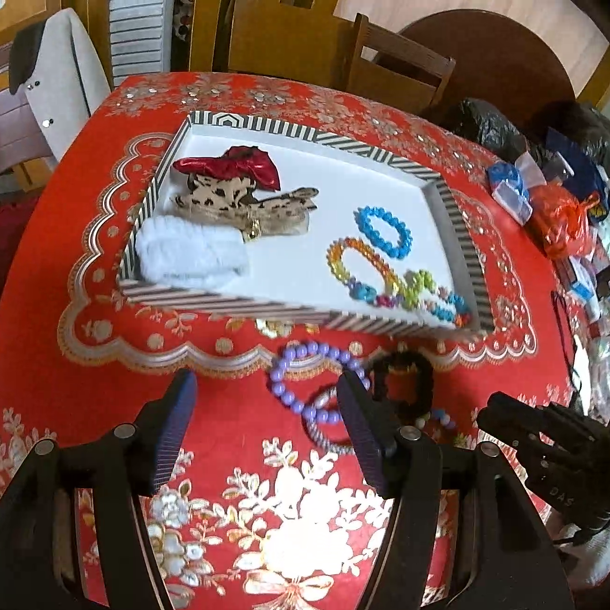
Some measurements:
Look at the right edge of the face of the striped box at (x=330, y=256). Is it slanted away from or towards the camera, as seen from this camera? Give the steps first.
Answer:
Normal (right, down, forward): [0.30, -0.41, -0.86]
Result: away from the camera
